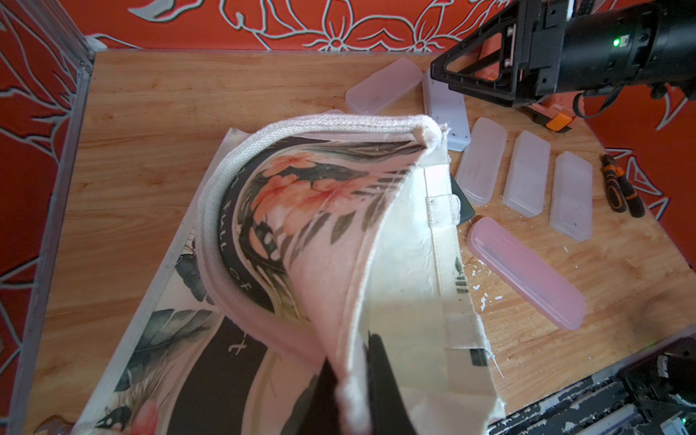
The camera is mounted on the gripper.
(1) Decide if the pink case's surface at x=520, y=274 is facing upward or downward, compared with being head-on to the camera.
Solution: upward
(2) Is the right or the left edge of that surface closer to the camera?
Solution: the left edge
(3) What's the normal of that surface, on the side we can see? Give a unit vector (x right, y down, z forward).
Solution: x=0.10, y=-0.42, z=-0.90
